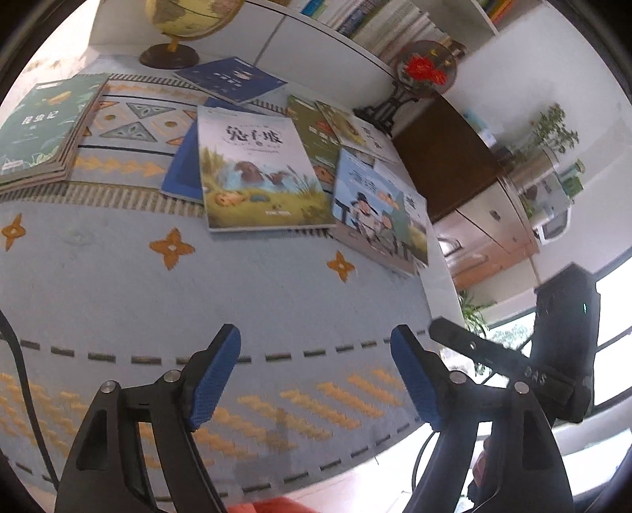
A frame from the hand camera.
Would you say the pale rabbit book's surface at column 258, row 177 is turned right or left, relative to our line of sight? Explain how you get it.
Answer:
Normal (right, down, forward): (0.52, -0.42, -0.74)
Result: Right.
